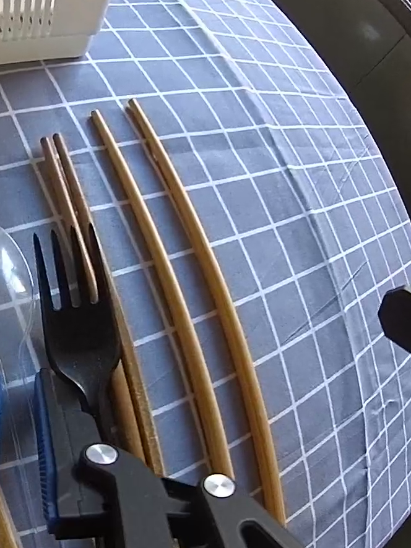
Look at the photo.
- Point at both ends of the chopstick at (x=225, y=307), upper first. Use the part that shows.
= (x=129, y=100) and (x=275, y=526)
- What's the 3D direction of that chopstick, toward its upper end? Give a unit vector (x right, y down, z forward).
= [-0.37, -0.92, 0.09]
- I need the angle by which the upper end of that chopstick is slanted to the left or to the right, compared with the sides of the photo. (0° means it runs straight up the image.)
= To the left by 19°
